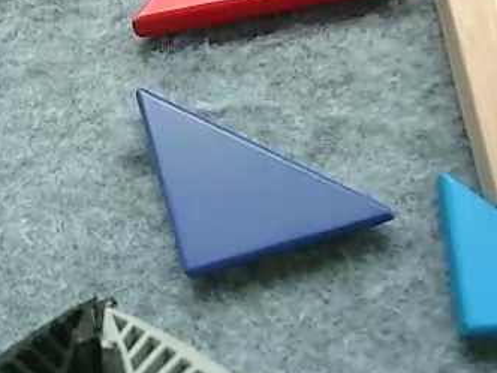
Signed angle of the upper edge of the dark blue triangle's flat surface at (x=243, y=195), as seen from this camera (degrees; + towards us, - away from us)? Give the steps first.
Normal (right, down, forward): (-0.04, -0.30, -0.95)
Result: -17
